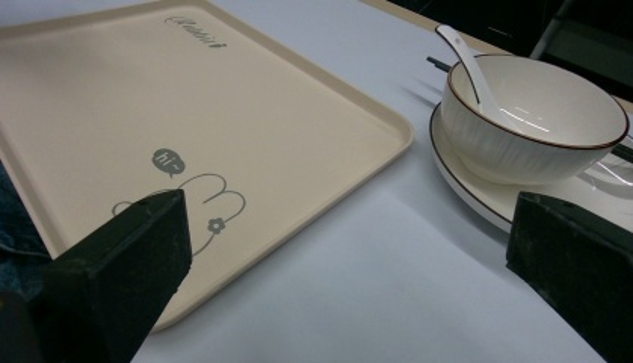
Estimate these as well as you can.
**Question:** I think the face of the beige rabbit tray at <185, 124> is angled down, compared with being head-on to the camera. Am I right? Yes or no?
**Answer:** no

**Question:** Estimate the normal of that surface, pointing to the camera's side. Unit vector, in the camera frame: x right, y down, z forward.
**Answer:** [0.09, -0.67, -0.74]

